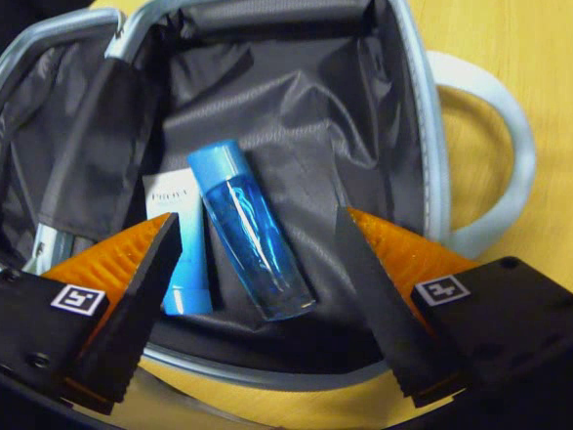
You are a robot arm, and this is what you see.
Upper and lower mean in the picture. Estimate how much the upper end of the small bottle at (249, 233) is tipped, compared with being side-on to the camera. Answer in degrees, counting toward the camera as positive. 4
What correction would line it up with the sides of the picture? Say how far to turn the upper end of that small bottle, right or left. Turn it right by 25°.
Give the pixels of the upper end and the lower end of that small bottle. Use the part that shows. (211, 144) and (292, 317)
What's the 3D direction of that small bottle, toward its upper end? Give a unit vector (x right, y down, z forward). [-0.38, -0.92, -0.05]
